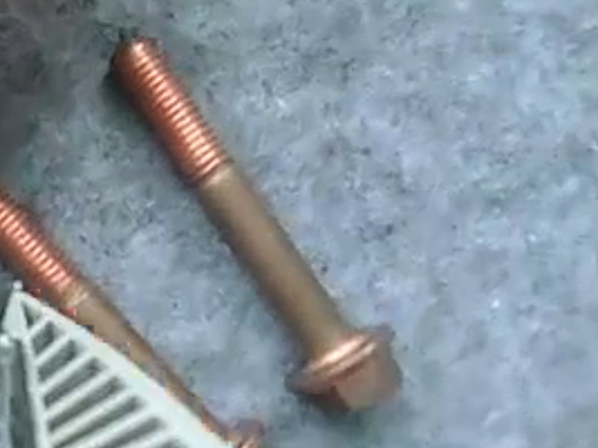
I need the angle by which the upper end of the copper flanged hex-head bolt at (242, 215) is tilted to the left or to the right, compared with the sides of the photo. left by 35°
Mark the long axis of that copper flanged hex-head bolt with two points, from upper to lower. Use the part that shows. (120, 43) and (376, 403)
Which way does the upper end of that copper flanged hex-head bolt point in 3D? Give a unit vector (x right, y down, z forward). (-0.56, -0.83, -0.01)
